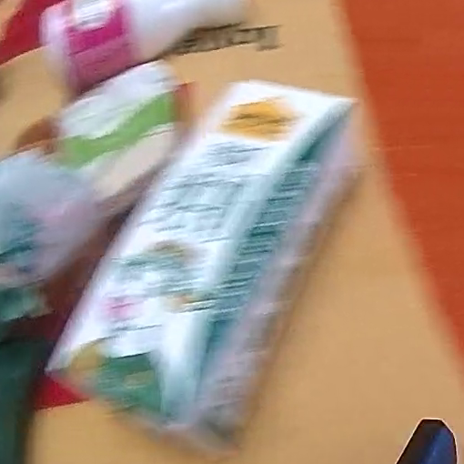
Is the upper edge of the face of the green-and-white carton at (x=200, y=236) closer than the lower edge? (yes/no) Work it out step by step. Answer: Normal (right, down, forward): x=-0.28, y=-0.61, z=-0.74
Result: no
